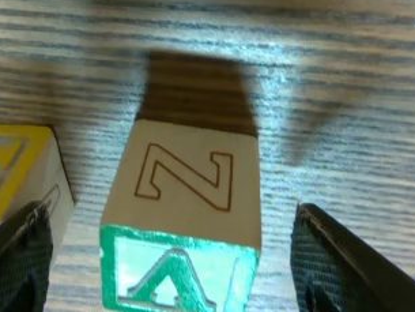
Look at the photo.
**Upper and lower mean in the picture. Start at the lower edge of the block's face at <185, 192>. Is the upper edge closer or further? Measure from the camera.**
Further

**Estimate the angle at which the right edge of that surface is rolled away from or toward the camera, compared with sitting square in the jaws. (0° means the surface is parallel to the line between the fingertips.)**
4 degrees away from the camera

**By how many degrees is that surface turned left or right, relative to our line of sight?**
7 degrees right

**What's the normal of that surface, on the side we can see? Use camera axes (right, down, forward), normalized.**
[0.12, -0.70, -0.70]

